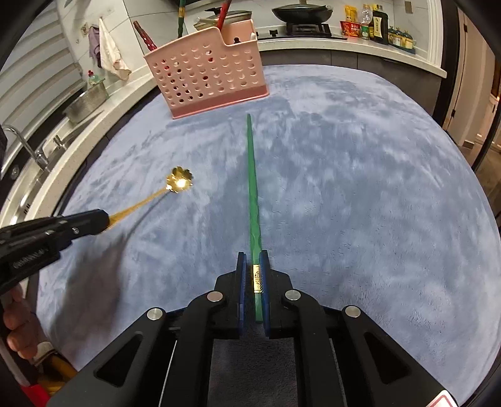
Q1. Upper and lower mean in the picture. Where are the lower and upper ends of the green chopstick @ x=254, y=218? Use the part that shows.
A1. x=258, y=322 and x=249, y=114

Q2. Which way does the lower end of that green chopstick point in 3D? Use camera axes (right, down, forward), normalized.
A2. x=0.03, y=0.77, z=-0.64

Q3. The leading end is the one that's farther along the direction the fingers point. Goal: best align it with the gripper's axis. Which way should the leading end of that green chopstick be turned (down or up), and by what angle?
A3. Turn it 37° down.

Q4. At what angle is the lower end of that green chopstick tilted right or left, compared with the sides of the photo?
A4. 3° right.

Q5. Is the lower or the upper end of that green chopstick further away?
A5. Upper.

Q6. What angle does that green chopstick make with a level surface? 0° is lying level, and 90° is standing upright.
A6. 3°.

